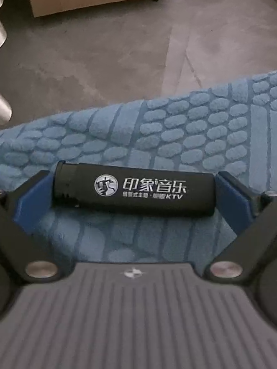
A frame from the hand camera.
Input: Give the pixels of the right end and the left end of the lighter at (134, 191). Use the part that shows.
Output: (217, 196) and (52, 181)
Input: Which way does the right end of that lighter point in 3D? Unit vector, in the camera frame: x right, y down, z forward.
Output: (0.99, 0.09, 0.05)
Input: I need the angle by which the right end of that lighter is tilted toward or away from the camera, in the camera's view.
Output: 3 degrees away.
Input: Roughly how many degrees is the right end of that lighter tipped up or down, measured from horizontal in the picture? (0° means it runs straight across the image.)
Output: 5 degrees down.
